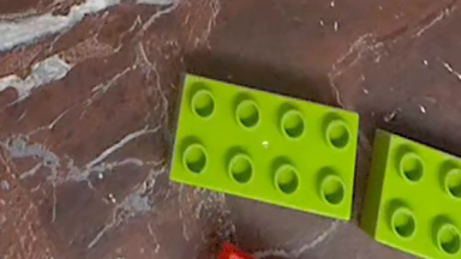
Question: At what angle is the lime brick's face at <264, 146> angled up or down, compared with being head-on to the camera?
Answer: down by 6°

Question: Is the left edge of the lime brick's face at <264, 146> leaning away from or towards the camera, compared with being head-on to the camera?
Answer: towards the camera

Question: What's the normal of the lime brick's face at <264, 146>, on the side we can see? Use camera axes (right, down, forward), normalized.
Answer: x=0.14, y=0.09, z=-0.99

